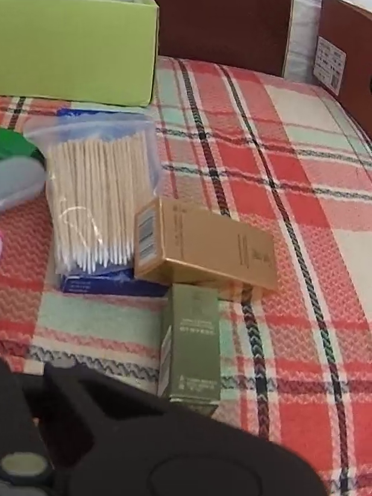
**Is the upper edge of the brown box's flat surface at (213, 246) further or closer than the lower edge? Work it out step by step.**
Normal (right, down, forward): [0.62, -0.33, -0.71]
Result: further

